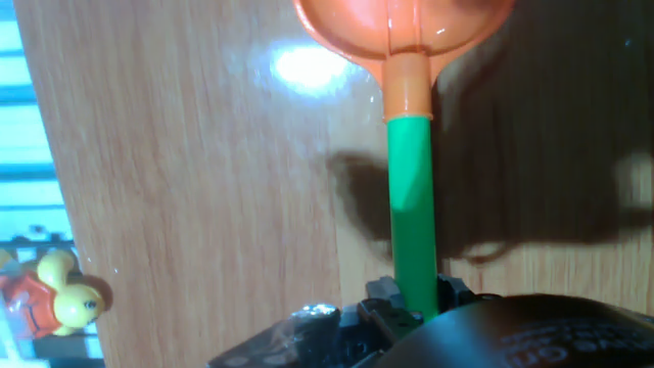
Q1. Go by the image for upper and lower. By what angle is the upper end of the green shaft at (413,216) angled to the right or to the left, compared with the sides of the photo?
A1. left by 3°

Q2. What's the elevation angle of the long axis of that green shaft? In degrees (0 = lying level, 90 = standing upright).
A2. 23°

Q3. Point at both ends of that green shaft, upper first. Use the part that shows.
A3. (408,116) and (419,320)

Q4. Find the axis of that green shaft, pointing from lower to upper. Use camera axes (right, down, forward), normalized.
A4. (-0.04, -1.00, 0.09)

